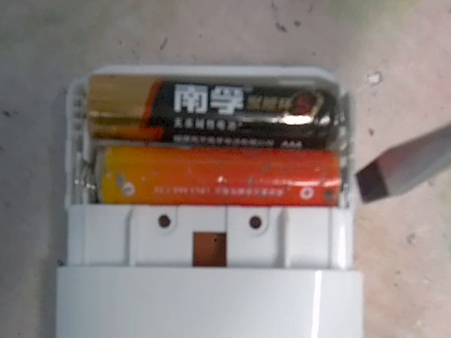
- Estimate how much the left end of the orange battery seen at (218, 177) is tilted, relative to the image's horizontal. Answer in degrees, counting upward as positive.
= 1
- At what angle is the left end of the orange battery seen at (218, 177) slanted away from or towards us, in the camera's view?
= 1° towards
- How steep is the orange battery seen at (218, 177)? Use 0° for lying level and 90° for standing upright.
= 0°
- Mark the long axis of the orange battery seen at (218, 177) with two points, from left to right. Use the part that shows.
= (95, 174) and (341, 180)
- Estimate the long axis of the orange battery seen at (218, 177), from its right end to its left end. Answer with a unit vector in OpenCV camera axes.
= [-1.00, -0.03, -0.03]
